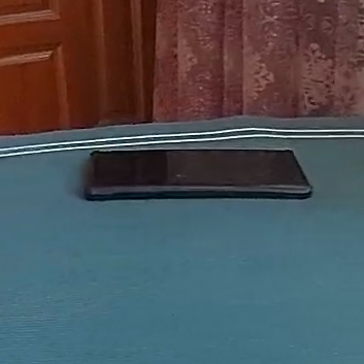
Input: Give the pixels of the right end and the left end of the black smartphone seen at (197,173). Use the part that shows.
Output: (310,173) and (83,176)
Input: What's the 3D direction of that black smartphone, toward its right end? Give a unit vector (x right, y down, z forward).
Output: (1.00, -0.02, 0.06)
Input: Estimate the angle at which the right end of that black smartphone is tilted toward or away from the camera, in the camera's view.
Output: away by 5 degrees
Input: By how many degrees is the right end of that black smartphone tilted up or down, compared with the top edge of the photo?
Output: up by 1 degree
